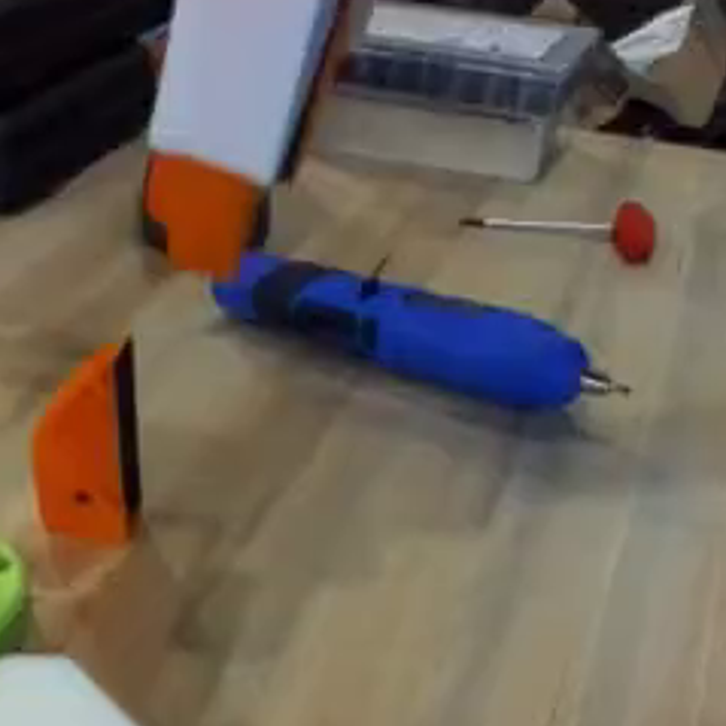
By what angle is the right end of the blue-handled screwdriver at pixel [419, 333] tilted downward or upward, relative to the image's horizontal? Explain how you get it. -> Ends: right [624, 396]; left [218, 272]
Result: Downward by 17°
